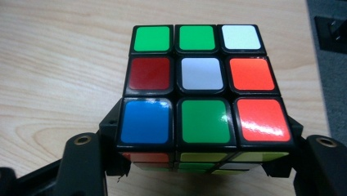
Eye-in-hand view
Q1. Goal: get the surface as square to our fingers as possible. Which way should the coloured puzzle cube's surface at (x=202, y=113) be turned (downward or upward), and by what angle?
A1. turn it 41° down

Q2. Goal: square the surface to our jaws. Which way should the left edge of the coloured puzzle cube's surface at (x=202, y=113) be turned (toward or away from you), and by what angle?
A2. turn it 1° toward me

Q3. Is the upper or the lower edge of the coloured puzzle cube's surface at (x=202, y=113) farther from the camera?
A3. upper

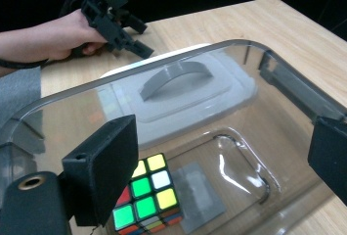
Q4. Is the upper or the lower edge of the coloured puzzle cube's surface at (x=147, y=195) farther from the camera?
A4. upper

